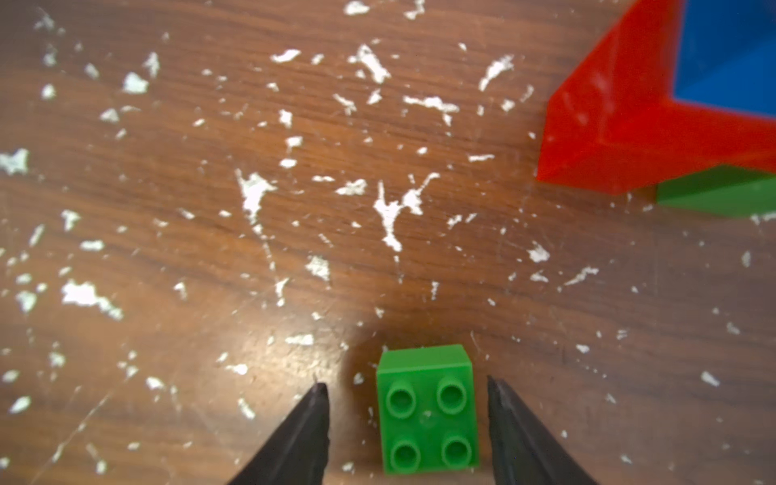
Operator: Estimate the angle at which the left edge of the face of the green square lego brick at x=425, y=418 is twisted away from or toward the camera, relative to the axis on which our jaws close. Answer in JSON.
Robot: {"direction": "away", "degrees": 3}
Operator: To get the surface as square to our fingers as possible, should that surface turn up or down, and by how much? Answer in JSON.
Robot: {"turn": "down", "degrees": 28}
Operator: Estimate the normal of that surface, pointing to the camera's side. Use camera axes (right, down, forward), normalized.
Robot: [-0.10, -0.03, -0.99]
